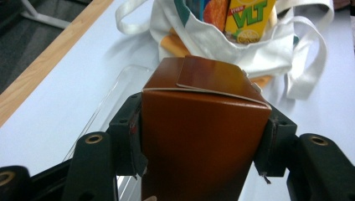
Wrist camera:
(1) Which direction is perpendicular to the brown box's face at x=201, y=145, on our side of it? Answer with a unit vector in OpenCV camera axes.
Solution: (-0.06, 0.40, -0.92)
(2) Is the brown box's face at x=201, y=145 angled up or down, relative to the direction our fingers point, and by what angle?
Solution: Down by 6 degrees
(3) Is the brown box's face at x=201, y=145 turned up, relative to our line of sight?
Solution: No
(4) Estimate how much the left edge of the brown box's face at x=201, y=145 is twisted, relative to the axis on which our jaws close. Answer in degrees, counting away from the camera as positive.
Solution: 3
